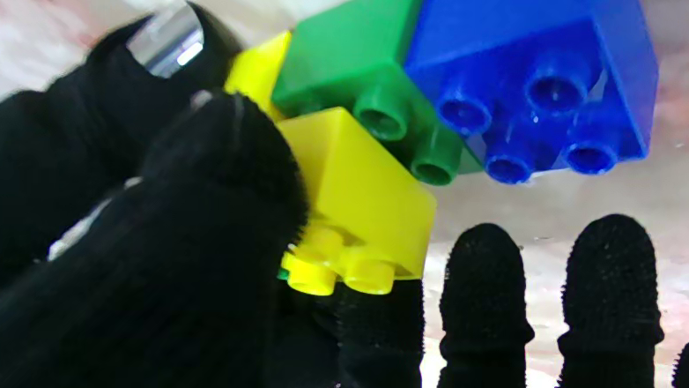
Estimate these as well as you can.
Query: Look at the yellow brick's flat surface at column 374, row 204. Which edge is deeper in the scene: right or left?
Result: the right edge
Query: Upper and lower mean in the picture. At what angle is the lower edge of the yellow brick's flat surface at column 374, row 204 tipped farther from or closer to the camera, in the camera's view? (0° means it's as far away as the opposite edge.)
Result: closer to the camera by 1°
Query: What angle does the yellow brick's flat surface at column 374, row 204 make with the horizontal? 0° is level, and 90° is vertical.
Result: 85°
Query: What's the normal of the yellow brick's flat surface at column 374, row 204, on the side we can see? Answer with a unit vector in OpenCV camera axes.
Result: (0.72, -0.03, -0.69)
